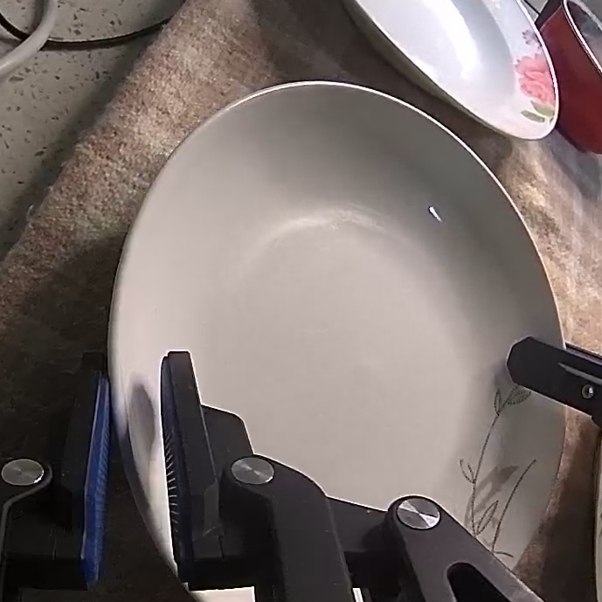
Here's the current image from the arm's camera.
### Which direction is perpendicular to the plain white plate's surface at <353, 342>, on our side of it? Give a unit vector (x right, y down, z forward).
(0.52, -0.17, -0.84)

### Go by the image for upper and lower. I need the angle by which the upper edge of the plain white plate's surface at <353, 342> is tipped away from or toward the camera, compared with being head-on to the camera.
Away by 8 deg.

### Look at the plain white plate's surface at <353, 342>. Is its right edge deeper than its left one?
Yes.

